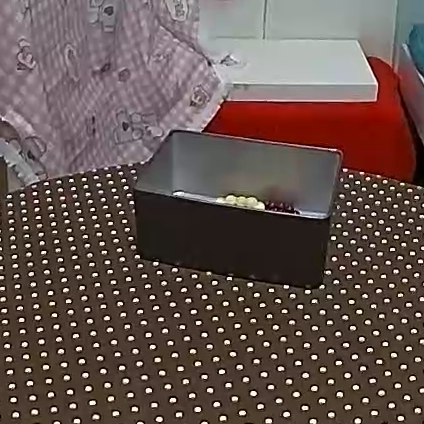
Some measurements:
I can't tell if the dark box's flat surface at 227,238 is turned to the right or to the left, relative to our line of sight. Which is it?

left

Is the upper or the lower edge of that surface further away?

lower

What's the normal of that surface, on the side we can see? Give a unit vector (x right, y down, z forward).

x=-0.28, y=0.58, z=-0.77

